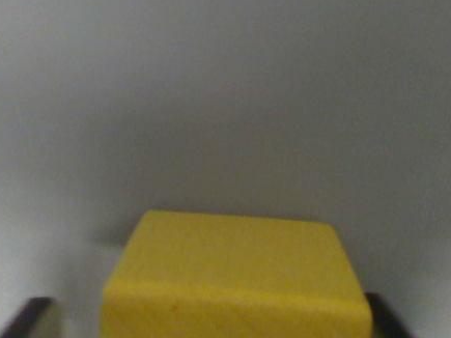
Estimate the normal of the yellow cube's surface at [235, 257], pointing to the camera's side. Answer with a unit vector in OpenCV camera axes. x=0.08, y=-0.97, z=-0.24
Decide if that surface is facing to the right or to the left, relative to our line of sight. to the right
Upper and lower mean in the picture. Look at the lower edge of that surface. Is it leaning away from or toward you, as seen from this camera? toward me
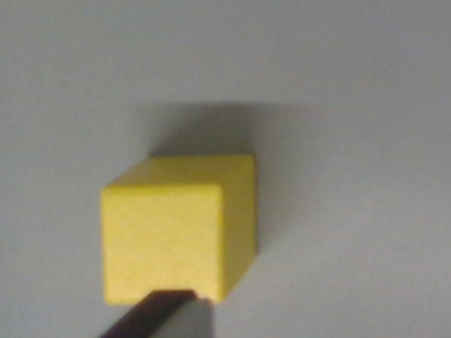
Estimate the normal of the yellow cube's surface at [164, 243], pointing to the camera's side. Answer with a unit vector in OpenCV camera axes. x=-0.27, y=0.23, z=-0.93
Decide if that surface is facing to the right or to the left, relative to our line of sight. to the left
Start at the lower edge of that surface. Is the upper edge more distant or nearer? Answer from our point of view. nearer
